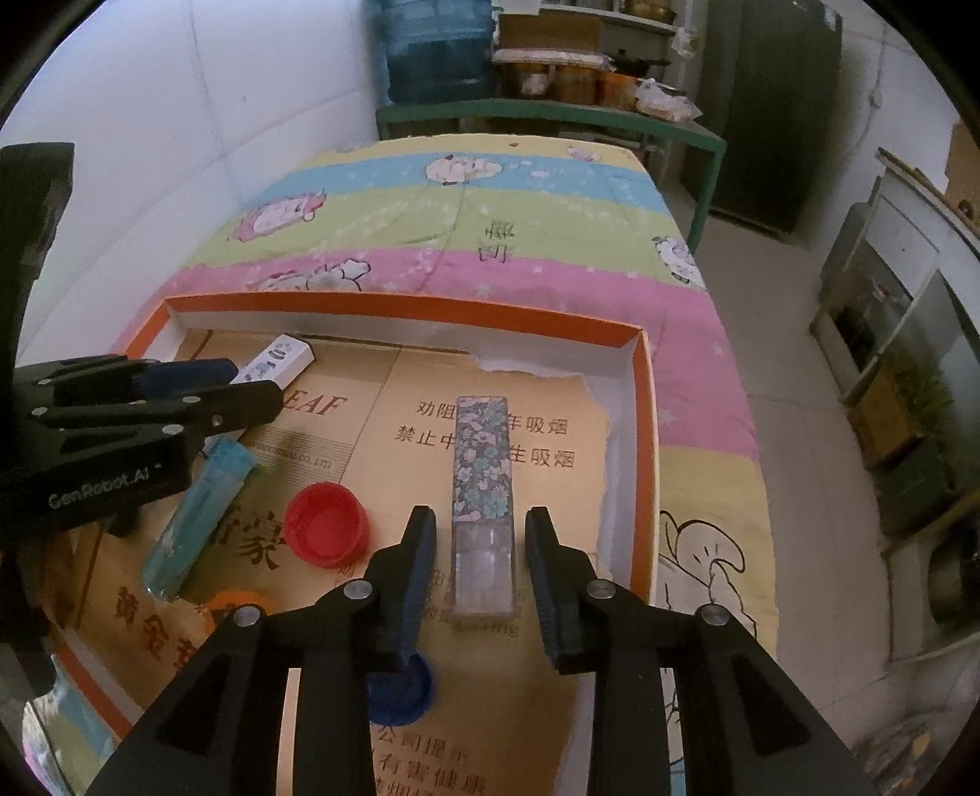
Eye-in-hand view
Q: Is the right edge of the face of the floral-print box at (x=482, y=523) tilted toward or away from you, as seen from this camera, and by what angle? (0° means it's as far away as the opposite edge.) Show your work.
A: Normal (right, down, forward): x=-0.06, y=-0.61, z=-0.79
Result: 5° toward.
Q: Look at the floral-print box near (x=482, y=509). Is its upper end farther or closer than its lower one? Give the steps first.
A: Ends: upper (x=485, y=396); lower (x=478, y=620)
Axis, lower to upper (right, down, forward): x=0.02, y=-0.80, z=0.60
Result: Farther.
